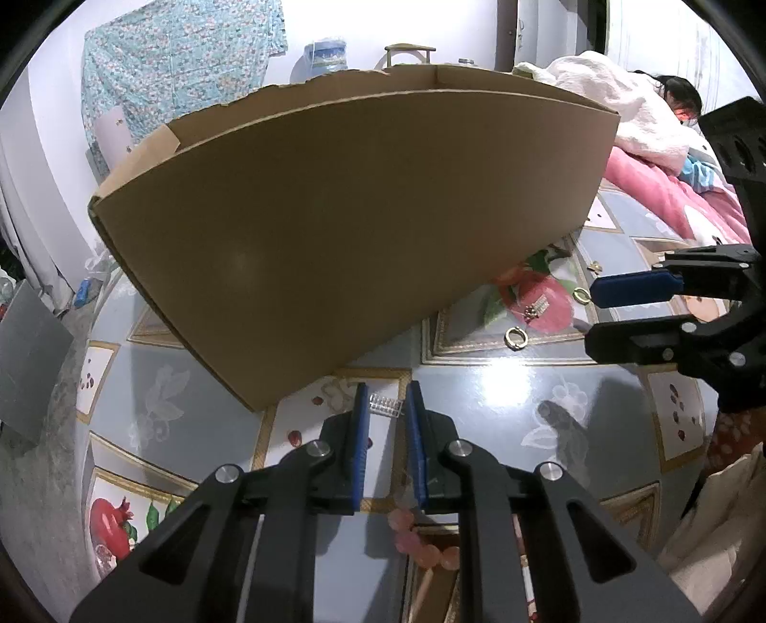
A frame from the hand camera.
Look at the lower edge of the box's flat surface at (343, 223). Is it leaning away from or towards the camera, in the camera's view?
away

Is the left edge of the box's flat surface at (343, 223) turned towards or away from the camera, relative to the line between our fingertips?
towards

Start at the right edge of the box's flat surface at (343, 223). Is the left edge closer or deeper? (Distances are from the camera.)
closer

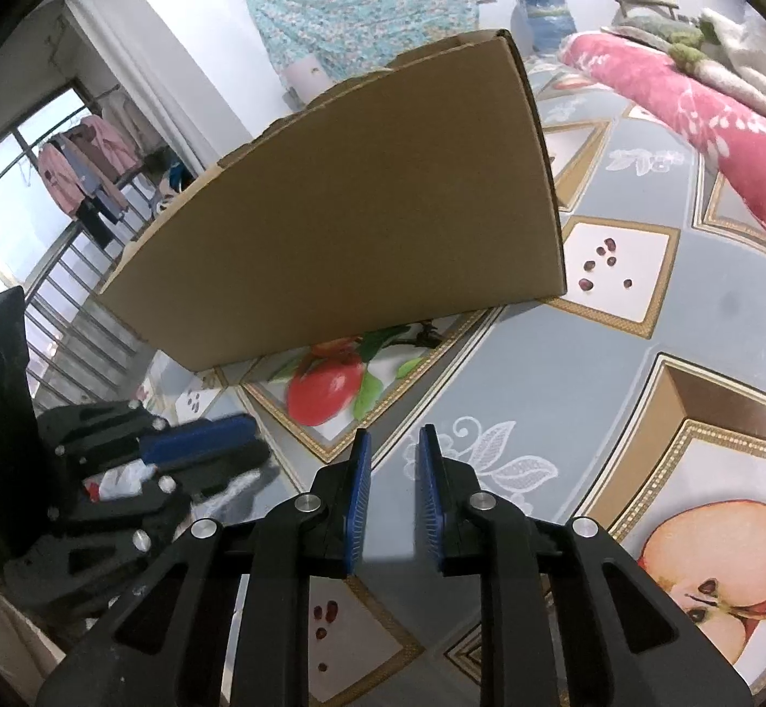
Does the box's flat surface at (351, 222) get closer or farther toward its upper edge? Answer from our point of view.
closer

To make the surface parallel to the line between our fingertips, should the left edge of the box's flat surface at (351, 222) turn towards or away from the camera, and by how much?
turn it towards the camera by 6 deg

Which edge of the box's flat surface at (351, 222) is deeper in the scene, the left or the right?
left

